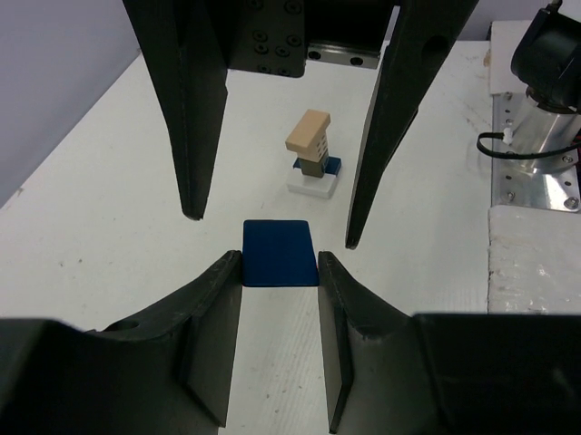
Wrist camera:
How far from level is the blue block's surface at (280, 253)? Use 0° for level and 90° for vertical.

19 degrees

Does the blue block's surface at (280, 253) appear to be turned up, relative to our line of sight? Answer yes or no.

Yes

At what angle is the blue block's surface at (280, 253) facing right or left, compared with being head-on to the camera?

1 degree right

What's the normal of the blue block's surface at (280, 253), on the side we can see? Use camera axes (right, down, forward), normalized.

x=0.03, y=-0.77, z=-0.63

